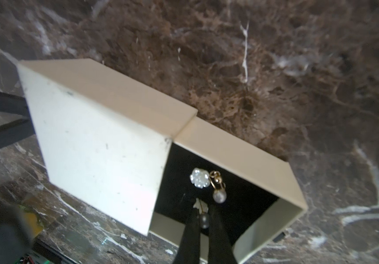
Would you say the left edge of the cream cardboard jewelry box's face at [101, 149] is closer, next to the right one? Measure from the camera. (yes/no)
no
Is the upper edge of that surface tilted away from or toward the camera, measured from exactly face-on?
toward
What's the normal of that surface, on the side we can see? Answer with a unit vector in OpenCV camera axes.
x=-0.34, y=0.42, z=-0.84
